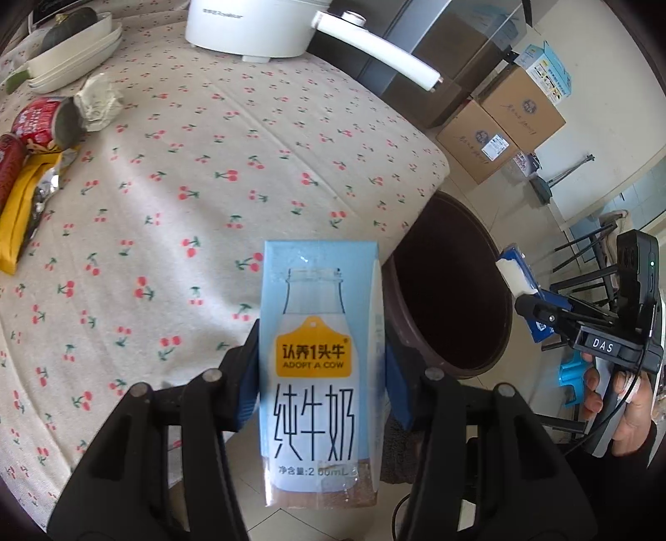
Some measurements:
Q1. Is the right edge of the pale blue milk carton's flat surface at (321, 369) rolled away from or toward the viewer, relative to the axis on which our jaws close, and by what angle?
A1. 2° away from the viewer

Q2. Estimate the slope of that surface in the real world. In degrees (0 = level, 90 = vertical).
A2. 19°

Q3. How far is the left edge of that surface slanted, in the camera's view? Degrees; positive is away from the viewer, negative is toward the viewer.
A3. -3

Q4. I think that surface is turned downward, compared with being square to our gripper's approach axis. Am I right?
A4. Nope

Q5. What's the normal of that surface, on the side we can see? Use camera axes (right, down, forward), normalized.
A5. (0.10, -0.34, -0.93)

